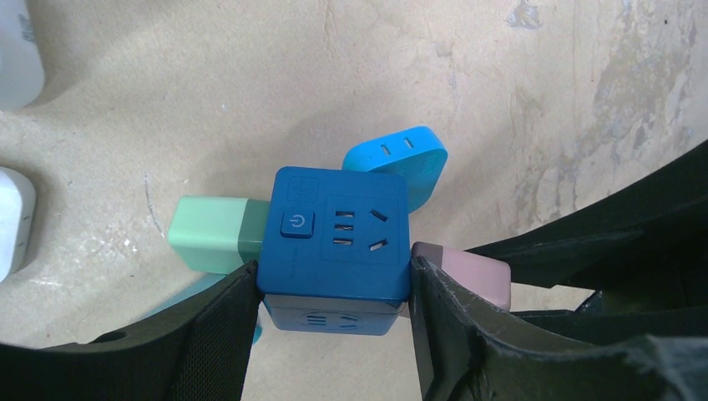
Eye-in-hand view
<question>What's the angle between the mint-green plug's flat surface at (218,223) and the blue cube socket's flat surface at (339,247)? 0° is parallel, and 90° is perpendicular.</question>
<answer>5 degrees.</answer>
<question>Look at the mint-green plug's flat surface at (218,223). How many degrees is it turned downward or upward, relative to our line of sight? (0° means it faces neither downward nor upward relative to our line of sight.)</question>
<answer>Up by 25 degrees.</answer>
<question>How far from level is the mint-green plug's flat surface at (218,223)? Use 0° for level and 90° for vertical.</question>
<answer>38 degrees.</answer>
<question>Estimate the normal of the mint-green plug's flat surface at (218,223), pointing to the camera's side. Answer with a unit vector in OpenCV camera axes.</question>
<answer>(0.02, -0.46, -0.89)</answer>
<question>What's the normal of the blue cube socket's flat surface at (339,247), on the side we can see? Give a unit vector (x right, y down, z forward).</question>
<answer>(0.09, -0.50, -0.86)</answer>
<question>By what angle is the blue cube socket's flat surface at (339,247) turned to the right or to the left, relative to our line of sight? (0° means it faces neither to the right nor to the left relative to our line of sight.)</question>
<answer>Right by 3 degrees.</answer>
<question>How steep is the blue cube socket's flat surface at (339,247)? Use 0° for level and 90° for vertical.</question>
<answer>39 degrees.</answer>
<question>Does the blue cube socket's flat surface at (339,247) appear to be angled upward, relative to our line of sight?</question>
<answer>Yes.</answer>
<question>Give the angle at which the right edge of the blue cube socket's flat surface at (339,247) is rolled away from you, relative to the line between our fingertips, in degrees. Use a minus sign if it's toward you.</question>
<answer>5</answer>
